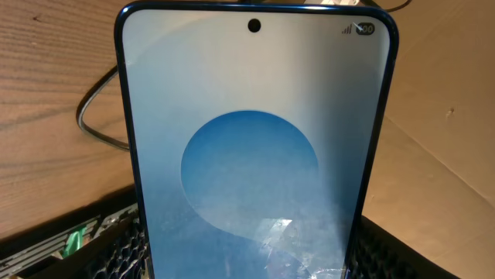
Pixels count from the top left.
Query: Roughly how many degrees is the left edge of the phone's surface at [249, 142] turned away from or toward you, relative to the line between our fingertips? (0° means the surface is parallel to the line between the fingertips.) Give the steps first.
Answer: Normal (right, down, forward): (-0.05, 0.32, -0.94)
Line between the fingertips: (1.00, 0.01, -0.01)
Result: 2° away.
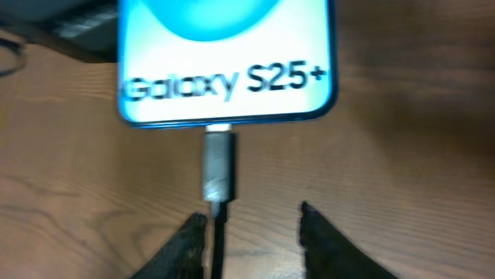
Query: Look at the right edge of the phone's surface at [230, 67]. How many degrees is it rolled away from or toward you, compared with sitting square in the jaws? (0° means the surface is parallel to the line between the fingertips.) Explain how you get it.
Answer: Normal (right, down, forward): (-0.20, 0.00, -0.98)
Line between the fingertips: (1.00, 0.01, 0.00)
Result: 12° toward.
